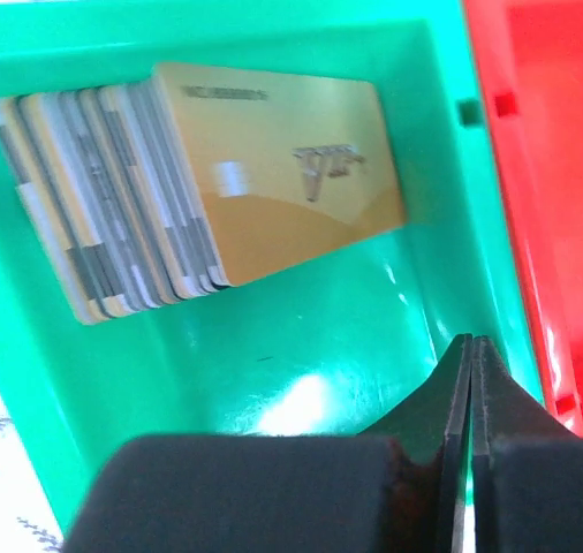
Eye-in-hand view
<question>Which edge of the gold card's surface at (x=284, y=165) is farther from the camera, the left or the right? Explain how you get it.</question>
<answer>Normal (right, down, forward): (0.68, -0.02, -0.73)
Result: Right.</answer>
